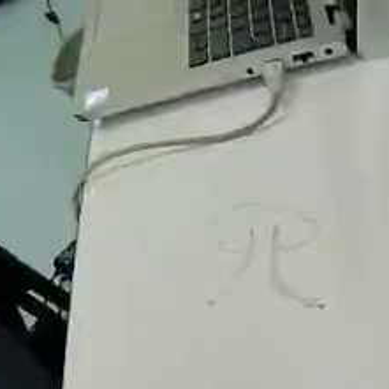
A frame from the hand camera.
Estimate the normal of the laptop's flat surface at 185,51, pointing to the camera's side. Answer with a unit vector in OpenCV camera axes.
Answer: (-0.51, -0.66, -0.55)
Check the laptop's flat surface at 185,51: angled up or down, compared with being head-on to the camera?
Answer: Up.
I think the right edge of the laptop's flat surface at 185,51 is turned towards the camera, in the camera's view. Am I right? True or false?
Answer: True.
